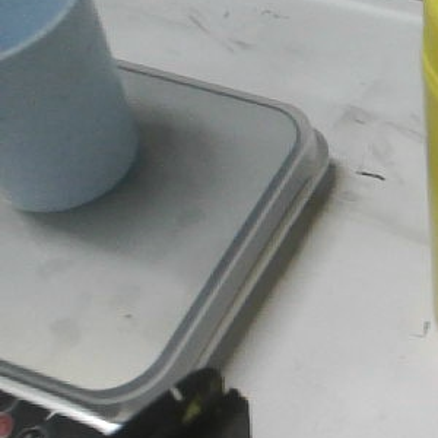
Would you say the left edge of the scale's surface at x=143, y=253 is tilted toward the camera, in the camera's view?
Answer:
no
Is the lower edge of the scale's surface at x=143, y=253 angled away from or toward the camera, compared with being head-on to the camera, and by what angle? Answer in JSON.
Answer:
{"direction": "toward", "degrees": 35}
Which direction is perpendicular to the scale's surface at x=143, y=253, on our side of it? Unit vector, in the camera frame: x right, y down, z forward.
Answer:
x=-0.24, y=-0.58, z=-0.78
